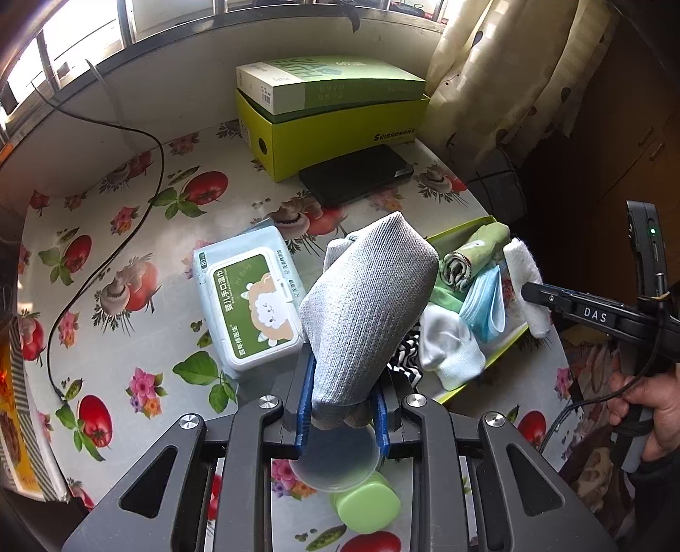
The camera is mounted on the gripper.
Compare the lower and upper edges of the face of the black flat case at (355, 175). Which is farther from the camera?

Upper

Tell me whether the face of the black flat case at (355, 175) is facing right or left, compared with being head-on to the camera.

Right

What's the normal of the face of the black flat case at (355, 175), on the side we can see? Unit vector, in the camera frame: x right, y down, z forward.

[0.12, -0.41, -0.91]

